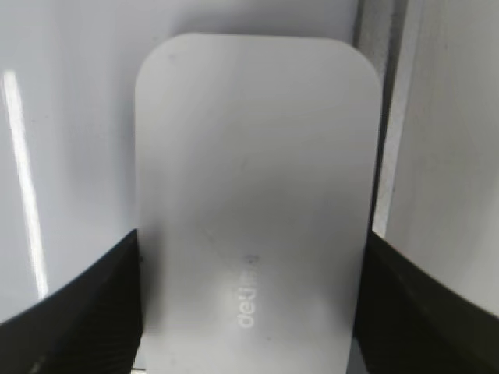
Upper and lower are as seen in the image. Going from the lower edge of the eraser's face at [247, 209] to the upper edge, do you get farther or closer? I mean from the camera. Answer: Closer
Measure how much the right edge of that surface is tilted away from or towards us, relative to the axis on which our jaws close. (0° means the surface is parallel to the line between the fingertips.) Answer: 2 degrees towards
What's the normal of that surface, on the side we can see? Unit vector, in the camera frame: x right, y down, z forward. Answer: [-0.01, 0.26, -0.96]
